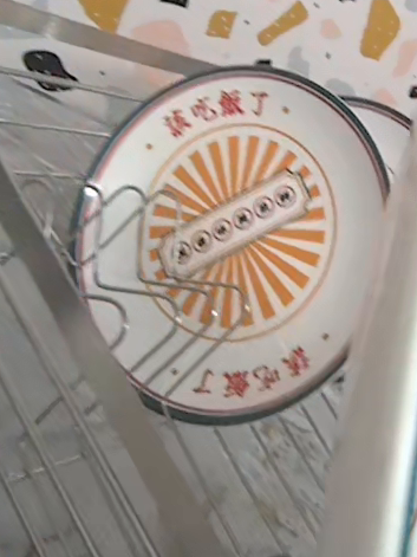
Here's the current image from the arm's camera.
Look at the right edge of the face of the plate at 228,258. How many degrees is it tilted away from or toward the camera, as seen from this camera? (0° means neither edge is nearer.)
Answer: toward by 18 deg
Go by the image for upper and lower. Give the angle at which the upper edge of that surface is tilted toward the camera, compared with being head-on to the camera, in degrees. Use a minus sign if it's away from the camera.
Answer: -13
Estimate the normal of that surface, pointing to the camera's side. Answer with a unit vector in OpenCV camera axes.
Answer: (-0.33, -0.20, -0.92)
